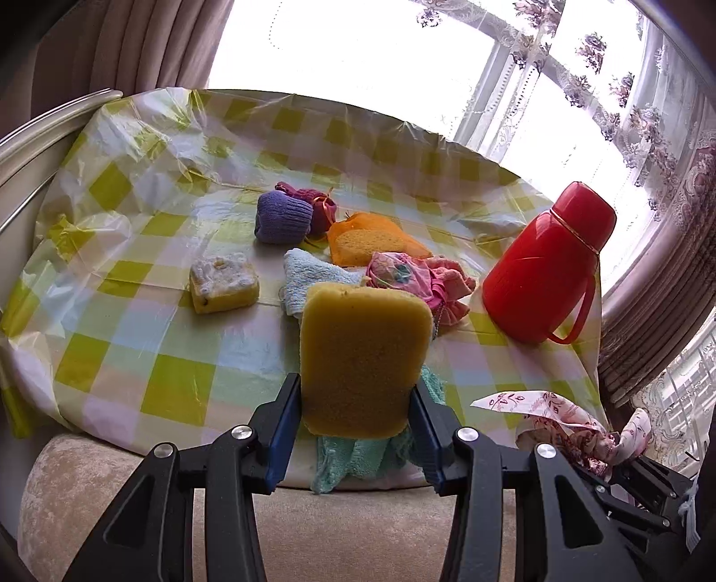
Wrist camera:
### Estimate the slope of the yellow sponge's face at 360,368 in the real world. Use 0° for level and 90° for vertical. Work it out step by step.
Normal (right, down, forward): [0.05, 0.23, -0.97]
Up: [0.28, -0.70, -0.65]
Result: 61°

